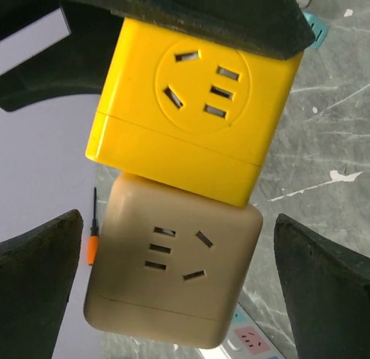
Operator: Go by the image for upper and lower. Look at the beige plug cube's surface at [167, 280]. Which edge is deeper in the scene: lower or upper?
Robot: the lower edge
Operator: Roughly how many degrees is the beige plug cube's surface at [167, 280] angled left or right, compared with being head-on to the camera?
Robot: 0°
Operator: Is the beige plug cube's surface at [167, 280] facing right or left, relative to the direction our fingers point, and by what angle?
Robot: 6° right
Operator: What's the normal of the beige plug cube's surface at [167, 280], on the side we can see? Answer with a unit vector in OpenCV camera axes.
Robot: x=0.06, y=0.16, z=-0.99
